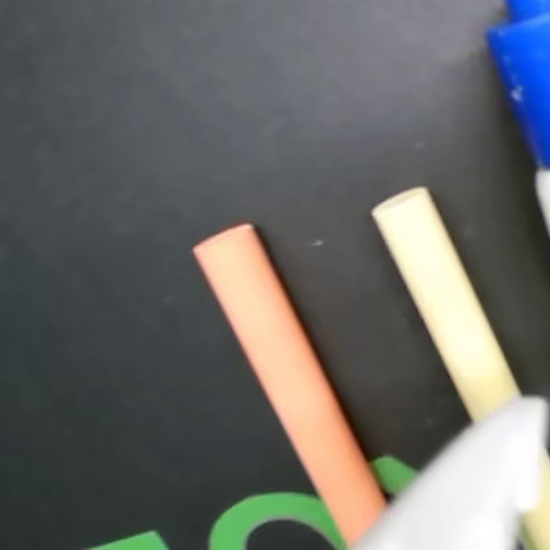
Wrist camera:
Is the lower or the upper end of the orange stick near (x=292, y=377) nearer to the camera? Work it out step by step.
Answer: Ends: upper (x=221, y=232); lower (x=367, y=531)
Axis, lower to upper (right, down, forward): [-0.42, -0.88, -0.23]
Result: The upper end
